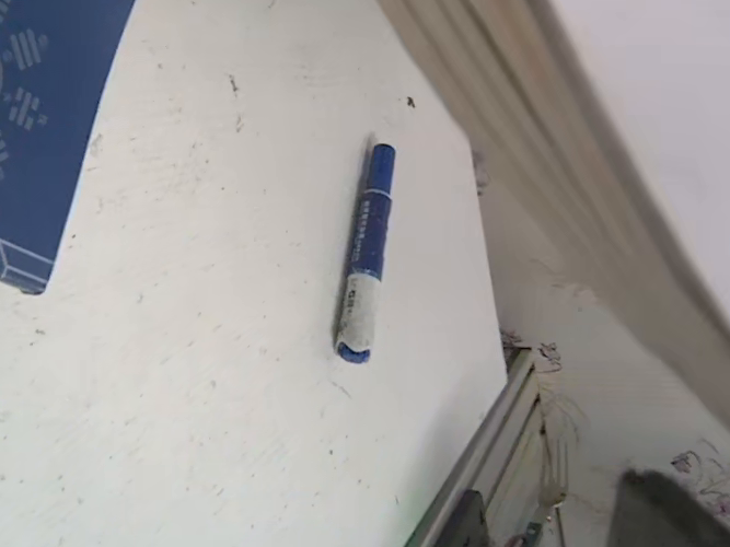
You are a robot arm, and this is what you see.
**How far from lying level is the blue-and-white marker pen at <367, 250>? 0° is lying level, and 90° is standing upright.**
1°

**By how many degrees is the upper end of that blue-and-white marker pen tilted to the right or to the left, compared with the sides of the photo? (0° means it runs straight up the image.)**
8° right

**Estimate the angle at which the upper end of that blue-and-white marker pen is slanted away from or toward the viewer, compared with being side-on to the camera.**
26° away

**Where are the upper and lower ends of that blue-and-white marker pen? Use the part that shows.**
<383, 143> and <350, 361>

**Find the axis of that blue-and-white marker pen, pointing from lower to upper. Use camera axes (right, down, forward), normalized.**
(0.16, -0.90, 0.41)

